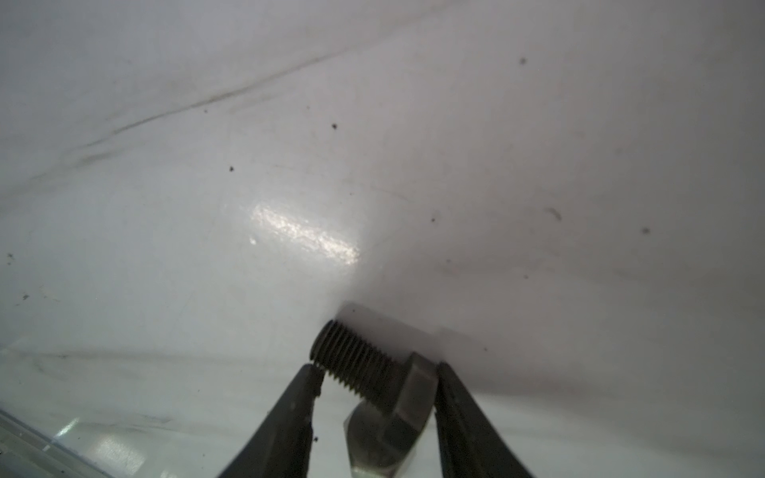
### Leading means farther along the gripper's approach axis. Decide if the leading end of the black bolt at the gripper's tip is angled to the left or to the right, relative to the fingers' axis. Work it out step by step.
Ends: left <317, 336>; right <399, 394>
Axis, right to left (right, down, forward): (-0.86, -0.51, 0.08)
Fingers: (-0.04, -0.49, 0.87)
Result: Left

